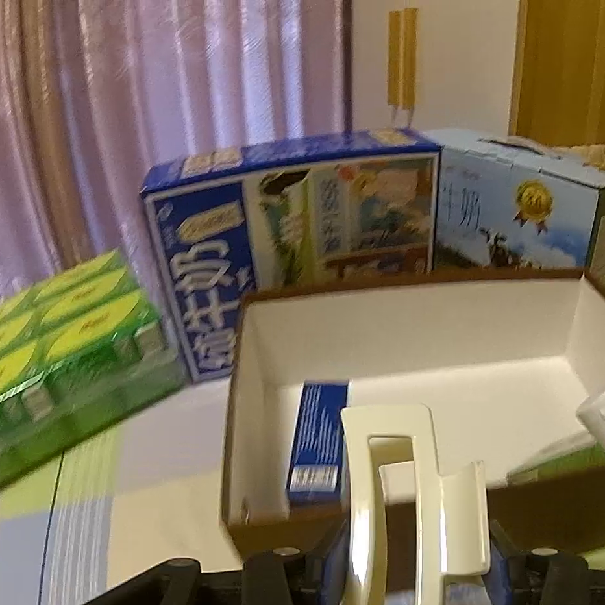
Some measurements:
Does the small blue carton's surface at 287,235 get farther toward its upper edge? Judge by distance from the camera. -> No.
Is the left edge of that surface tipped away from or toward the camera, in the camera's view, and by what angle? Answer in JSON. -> {"direction": "toward", "degrees": 9}
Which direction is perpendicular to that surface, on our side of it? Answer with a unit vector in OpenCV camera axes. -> x=0.19, y=0.50, z=-0.85
